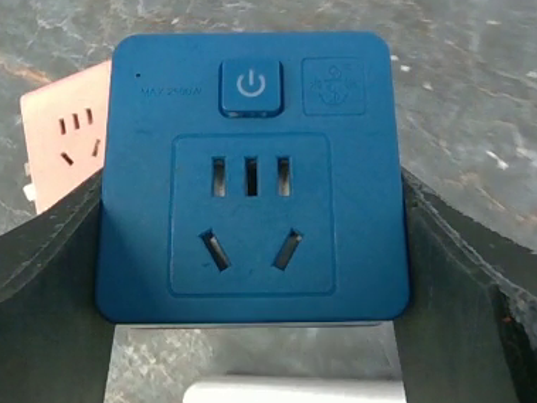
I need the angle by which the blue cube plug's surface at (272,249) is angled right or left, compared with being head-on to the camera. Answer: right by 1 degree
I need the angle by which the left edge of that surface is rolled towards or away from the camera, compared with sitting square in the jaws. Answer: 0 degrees
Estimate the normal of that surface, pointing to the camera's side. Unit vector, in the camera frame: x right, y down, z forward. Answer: [0.01, -0.18, -0.98]
